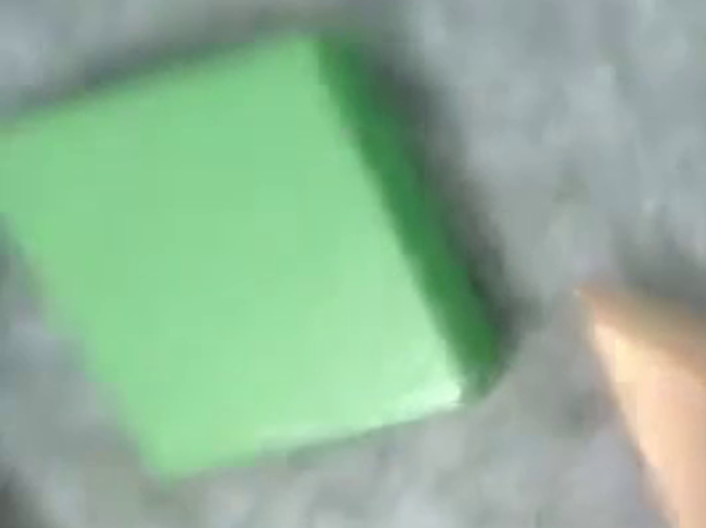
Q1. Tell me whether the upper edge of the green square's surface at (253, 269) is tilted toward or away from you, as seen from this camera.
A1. Toward me.

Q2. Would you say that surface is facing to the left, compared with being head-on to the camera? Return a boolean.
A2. True

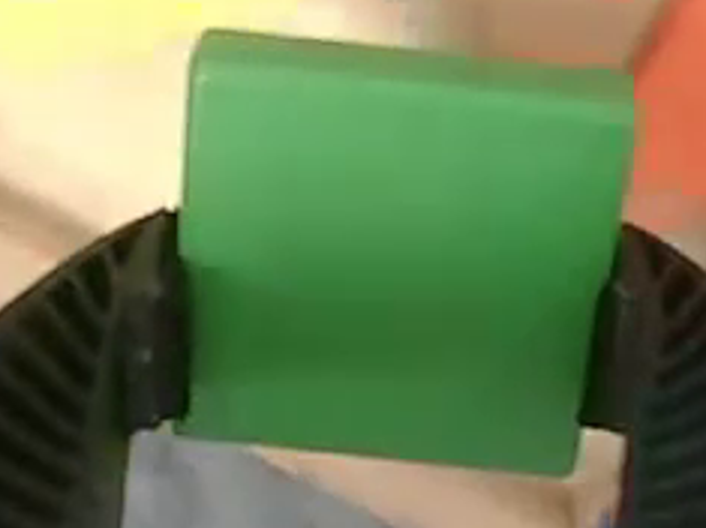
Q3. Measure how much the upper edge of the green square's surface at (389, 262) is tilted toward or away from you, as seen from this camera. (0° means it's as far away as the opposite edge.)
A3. 25 deg toward me.

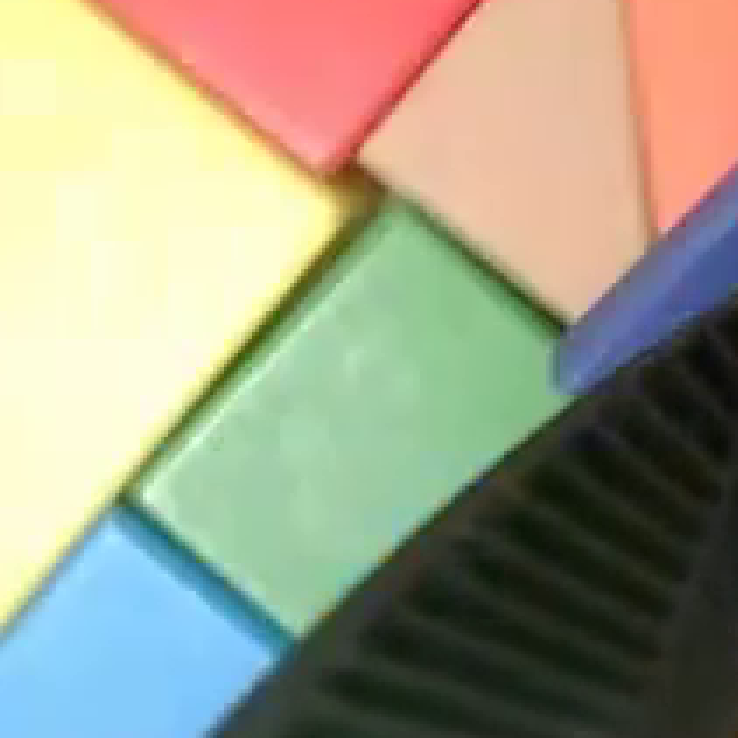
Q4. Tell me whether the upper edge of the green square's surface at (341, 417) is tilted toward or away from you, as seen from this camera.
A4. Toward me.

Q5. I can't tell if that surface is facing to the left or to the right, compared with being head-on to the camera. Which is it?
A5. To the left.

